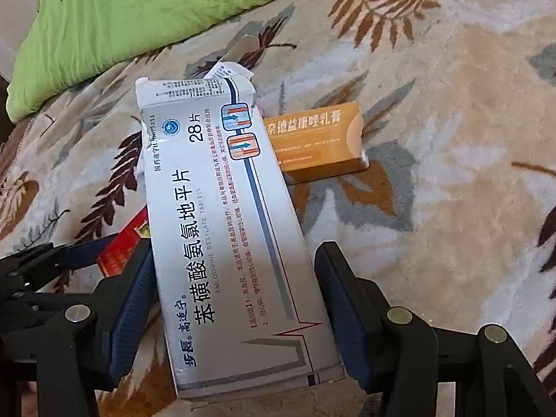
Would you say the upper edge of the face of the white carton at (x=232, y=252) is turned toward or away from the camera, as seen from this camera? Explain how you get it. Normal (right, down, forward): [0.12, -0.47, -0.87]
Result: Away from the camera
